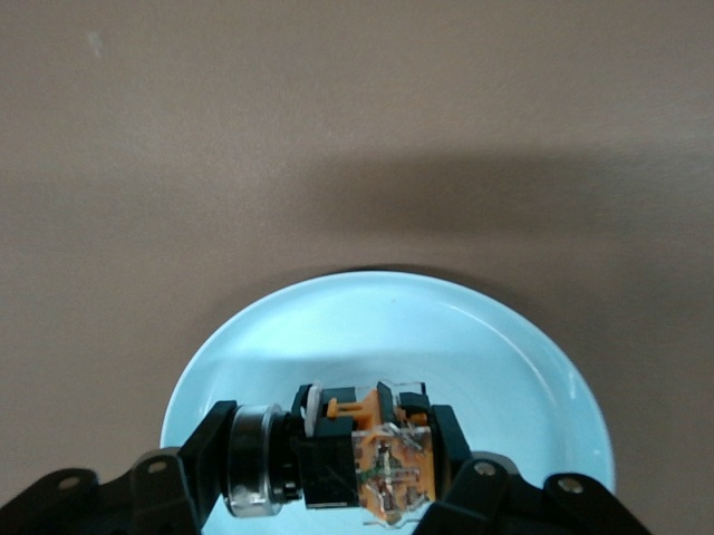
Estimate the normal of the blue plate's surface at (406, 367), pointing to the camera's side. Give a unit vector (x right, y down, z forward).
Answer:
[-0.09, 0.21, -0.97]
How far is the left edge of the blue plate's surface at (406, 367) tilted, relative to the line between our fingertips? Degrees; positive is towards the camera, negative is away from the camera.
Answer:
-5
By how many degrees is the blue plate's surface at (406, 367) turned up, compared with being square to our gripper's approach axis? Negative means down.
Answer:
-8
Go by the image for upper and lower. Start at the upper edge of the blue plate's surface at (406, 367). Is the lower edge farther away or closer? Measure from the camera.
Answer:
farther away
